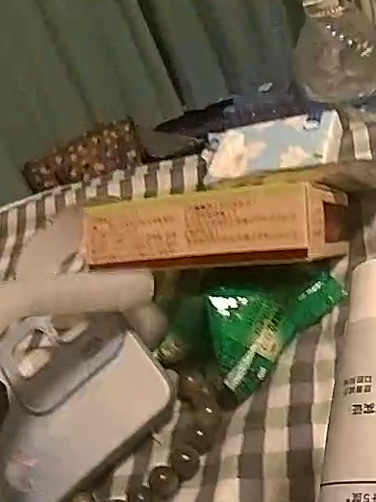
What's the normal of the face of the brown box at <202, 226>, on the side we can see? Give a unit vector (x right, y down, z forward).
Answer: [-0.43, -0.02, -0.90]
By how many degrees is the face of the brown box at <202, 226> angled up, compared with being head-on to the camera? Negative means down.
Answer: 4
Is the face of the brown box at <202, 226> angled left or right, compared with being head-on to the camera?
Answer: left
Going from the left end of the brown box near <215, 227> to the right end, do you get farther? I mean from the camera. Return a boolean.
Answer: false
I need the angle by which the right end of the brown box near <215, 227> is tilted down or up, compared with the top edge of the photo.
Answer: 5 deg up
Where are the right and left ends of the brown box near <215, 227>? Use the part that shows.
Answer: <347, 219> and <84, 241>
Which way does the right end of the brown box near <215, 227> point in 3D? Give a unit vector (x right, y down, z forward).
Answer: [0.91, -0.06, -0.41]
